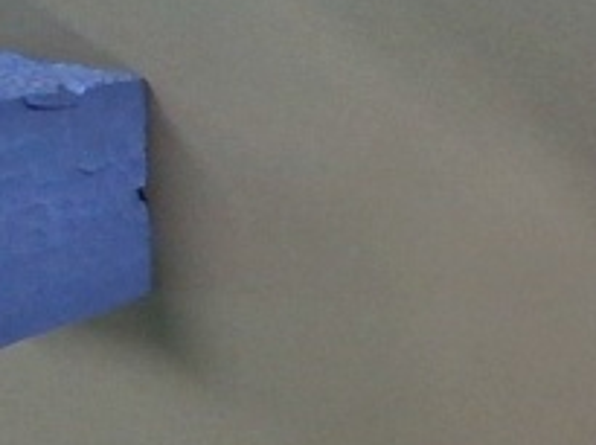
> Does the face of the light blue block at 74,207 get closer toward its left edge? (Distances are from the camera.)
Yes
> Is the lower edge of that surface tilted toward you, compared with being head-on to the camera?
No
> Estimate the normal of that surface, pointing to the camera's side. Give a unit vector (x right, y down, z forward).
[0.78, 0.19, -0.60]
